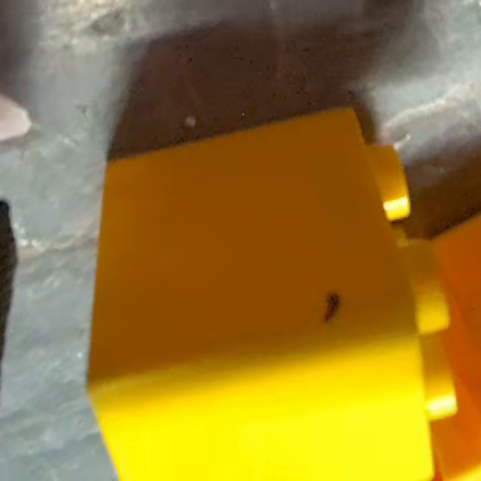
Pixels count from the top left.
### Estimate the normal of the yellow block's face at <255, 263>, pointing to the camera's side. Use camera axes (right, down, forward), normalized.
x=-0.18, y=-0.58, z=-0.80

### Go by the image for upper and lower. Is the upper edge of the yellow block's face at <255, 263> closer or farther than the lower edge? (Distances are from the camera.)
farther

